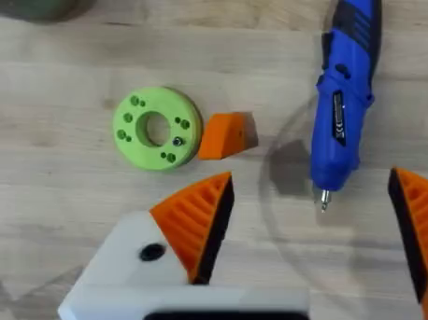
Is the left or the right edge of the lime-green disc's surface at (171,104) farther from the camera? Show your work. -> Normal (right, down, forward): x=-0.31, y=0.11, z=-0.94
Result: The left edge.
